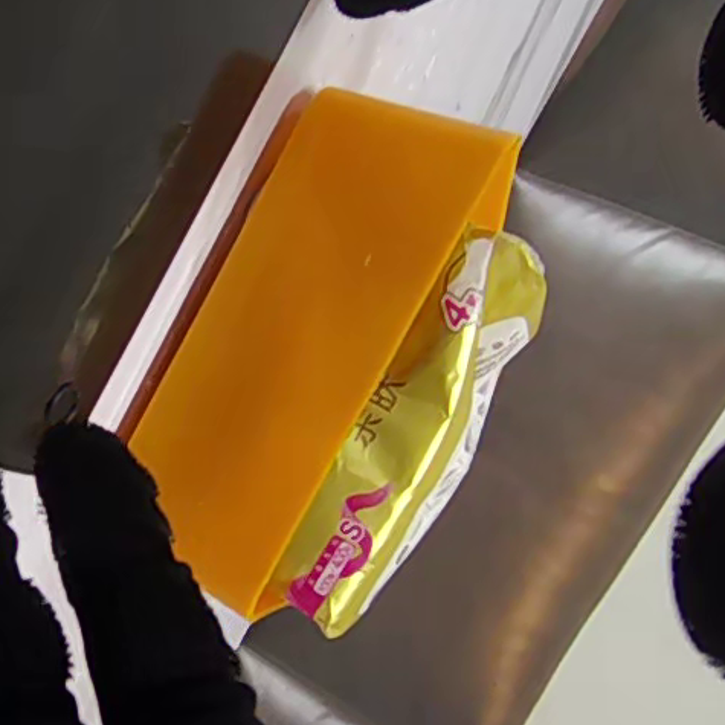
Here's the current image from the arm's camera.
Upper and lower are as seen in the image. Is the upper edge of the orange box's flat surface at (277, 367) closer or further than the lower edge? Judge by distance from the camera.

further

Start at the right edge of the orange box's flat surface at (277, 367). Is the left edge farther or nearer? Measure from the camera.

farther

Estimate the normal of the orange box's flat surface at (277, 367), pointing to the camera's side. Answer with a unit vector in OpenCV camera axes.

(-0.09, -0.21, -0.97)

